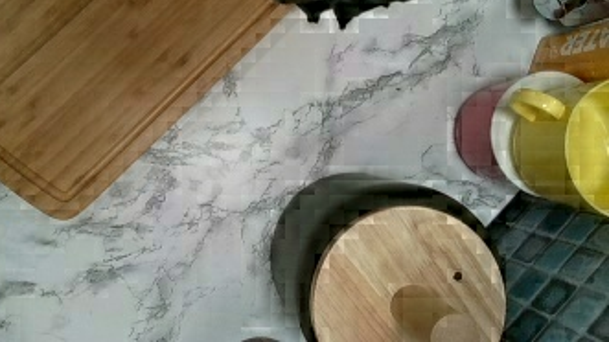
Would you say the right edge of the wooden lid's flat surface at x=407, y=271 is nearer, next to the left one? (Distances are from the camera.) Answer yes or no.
No.
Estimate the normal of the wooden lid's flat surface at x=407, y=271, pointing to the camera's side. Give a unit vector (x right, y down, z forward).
(0.23, 0.07, -0.97)
